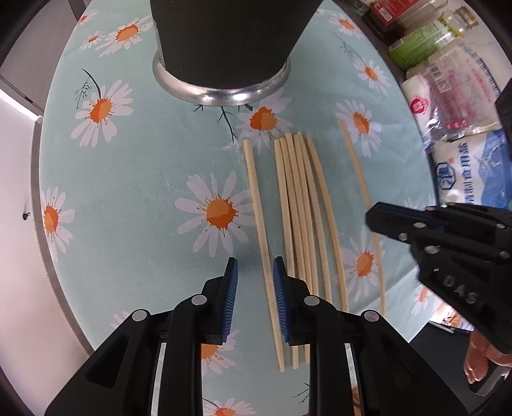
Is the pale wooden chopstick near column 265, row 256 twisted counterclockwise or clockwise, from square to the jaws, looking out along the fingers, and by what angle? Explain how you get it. Ends: upper column 246, row 139; lower column 283, row 372
Axis, lower to upper (right, down, forward): (-0.16, -0.99, 0.01)
Fingers: (0.00, -0.24, 0.97)
Result: 10 degrees counterclockwise
